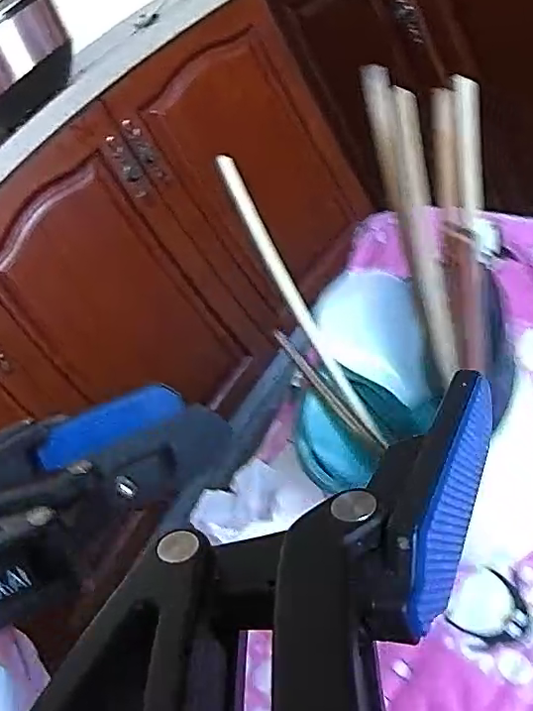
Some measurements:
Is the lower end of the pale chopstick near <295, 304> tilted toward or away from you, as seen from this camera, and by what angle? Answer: Toward by 3 degrees
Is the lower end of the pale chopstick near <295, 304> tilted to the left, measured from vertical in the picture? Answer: No
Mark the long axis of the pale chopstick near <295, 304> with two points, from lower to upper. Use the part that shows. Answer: <383, 447> and <221, 154>
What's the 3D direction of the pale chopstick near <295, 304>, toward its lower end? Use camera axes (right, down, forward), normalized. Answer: (0.51, 0.86, 0.00)
